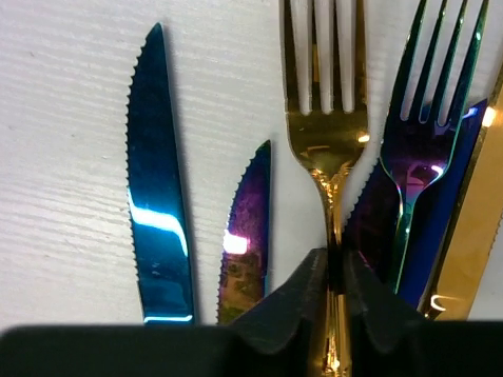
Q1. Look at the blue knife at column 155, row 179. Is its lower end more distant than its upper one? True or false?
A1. true

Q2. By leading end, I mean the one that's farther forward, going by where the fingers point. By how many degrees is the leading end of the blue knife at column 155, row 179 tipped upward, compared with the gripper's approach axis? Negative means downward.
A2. 59

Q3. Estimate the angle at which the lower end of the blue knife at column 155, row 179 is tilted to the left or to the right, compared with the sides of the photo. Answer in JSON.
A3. {"direction": "right", "degrees": 5}

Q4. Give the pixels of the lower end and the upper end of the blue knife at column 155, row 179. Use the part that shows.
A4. column 168, row 328 and column 143, row 22

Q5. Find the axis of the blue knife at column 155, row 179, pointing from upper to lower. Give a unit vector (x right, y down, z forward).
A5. [0.00, 0.96, 0.29]

